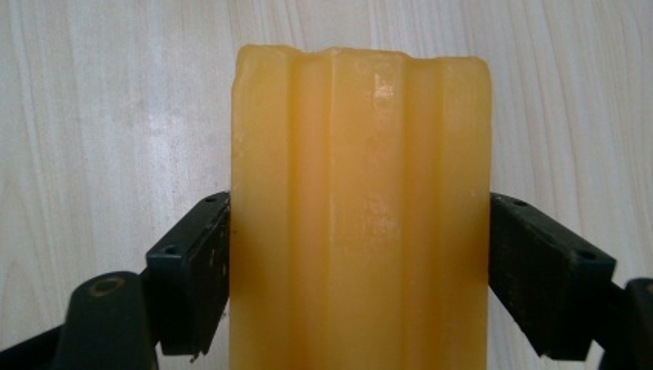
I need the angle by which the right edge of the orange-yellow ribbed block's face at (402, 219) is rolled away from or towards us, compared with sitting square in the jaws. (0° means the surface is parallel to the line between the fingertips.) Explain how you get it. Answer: Normal (right, down, forward): [0.13, -0.01, -0.99]
Line between the fingertips: [1.00, 0.01, 0.01]
Result: away by 7°
